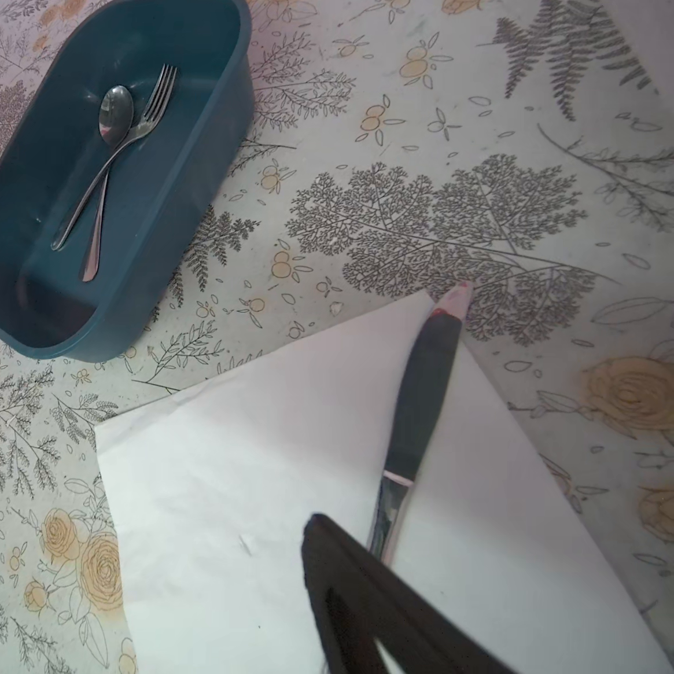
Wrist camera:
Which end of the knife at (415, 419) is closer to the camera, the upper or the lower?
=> Lower
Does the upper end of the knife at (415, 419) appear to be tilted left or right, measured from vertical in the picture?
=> Right
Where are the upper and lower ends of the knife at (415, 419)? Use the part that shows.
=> (457, 280) and (374, 557)
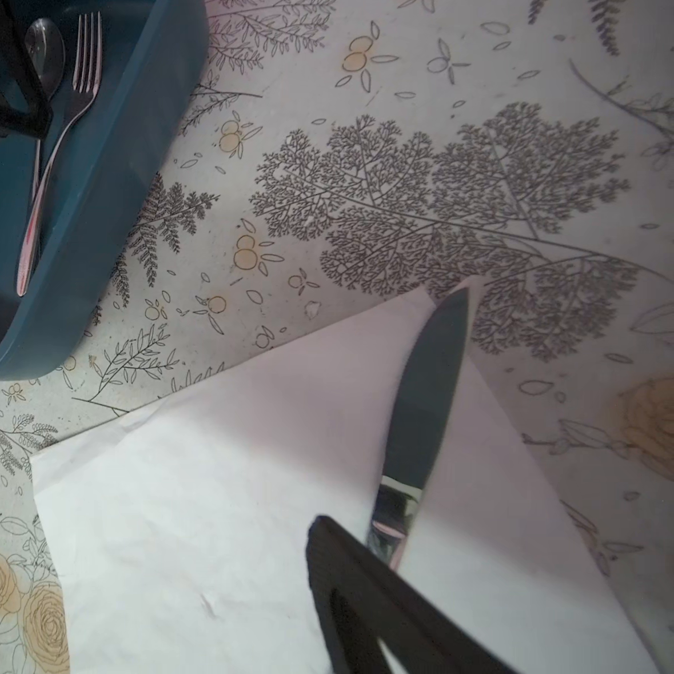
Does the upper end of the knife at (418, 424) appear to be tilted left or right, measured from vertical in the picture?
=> Right
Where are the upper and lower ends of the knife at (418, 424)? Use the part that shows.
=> (456, 286) and (380, 562)
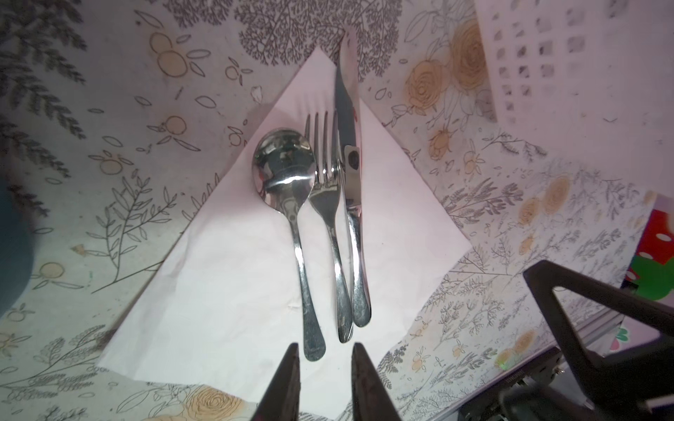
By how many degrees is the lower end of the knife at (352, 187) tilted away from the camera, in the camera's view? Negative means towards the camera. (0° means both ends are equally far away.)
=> 21
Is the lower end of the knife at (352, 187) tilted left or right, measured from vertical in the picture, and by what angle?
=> 4° right
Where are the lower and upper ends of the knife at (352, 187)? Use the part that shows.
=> (362, 326) and (341, 28)
